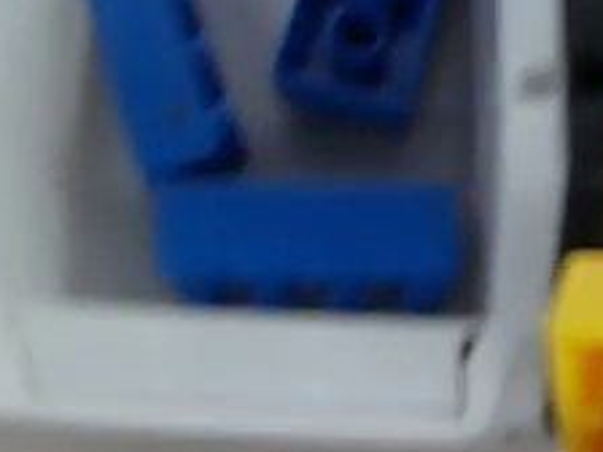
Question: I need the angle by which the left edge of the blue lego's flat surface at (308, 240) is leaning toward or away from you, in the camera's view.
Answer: away from me by 6°

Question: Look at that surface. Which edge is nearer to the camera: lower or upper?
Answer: the lower edge

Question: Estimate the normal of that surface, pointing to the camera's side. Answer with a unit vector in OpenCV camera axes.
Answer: x=-0.10, y=-0.21, z=-0.97

